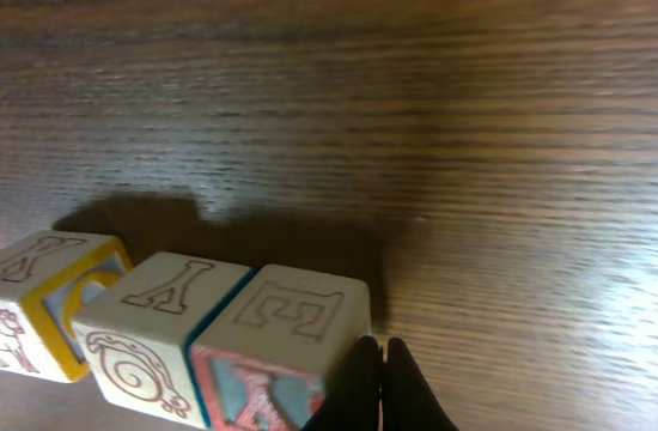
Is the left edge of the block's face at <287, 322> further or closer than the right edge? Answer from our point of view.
Further.
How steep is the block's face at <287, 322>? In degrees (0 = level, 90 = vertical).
84 degrees.
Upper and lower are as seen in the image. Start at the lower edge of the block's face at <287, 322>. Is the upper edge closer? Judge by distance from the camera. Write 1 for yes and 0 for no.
0
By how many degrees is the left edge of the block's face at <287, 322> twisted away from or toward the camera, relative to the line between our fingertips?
Away by 1 degree.
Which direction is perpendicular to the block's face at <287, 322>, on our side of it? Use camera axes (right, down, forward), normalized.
(-0.08, -0.86, -0.50)
